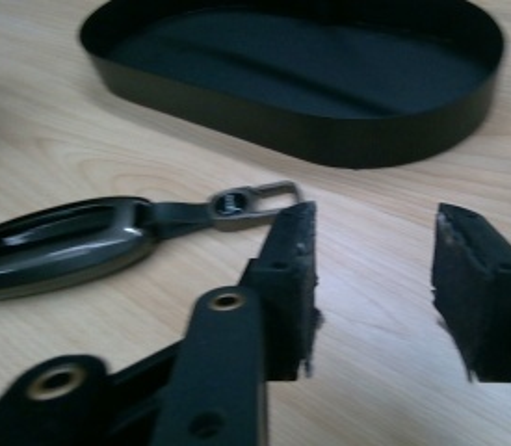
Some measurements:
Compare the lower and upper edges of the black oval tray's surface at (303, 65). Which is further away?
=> Upper.
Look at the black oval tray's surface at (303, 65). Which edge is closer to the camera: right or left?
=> Right.
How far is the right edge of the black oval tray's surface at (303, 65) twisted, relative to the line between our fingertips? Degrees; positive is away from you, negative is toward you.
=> -6
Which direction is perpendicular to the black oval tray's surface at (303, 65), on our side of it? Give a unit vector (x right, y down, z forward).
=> (-0.25, -0.64, -0.73)
